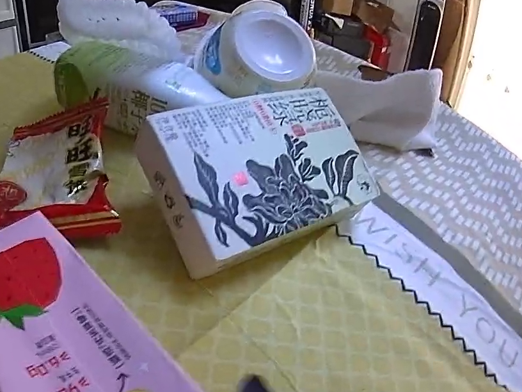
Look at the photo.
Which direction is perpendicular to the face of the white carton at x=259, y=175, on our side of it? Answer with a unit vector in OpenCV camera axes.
(0.47, -0.38, -0.79)
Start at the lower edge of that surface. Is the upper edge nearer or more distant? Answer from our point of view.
More distant
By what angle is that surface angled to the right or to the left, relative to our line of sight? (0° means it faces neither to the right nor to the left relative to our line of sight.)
Right by 31°
